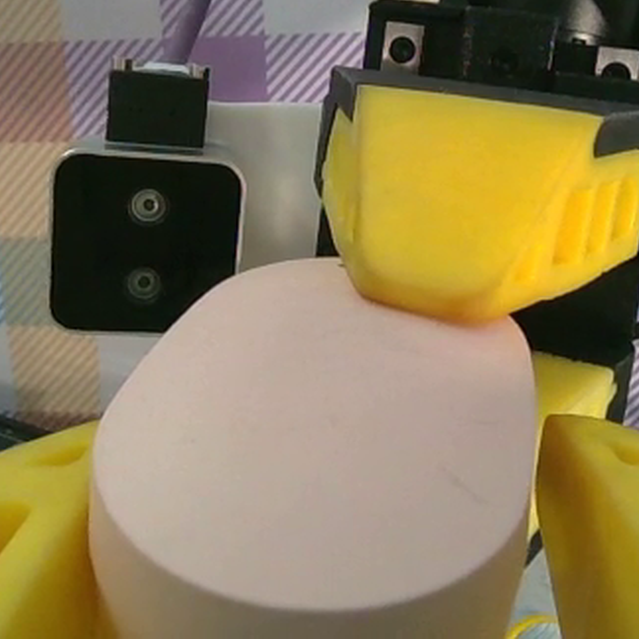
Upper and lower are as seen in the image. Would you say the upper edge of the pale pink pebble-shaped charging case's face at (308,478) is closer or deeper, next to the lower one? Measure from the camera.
Deeper
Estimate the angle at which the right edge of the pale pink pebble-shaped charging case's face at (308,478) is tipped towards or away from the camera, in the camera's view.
Away by 8°
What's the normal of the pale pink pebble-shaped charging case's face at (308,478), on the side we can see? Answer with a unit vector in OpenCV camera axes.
(0.11, -0.81, -0.58)
